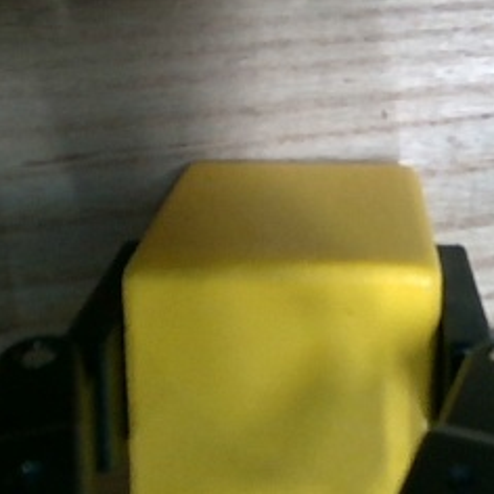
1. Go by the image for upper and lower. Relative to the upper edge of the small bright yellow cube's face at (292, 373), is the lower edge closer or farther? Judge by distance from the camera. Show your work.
Normal (right, down, forward): (-0.06, 0.39, -0.92)
Result: farther
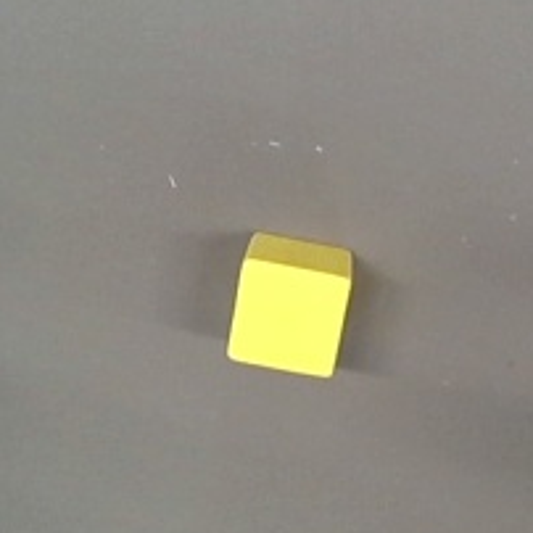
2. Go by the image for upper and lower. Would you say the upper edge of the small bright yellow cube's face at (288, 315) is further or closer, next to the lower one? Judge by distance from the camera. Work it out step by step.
Normal (right, down, forward): (-0.09, 0.26, -0.96)
Result: closer
